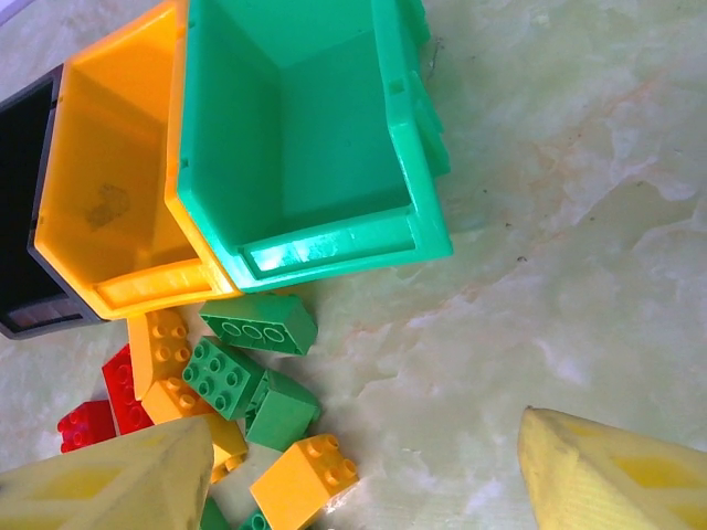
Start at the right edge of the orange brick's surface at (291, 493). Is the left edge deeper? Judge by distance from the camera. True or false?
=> true
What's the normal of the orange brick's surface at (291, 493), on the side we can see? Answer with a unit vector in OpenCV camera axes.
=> x=-0.44, y=-0.18, z=-0.88
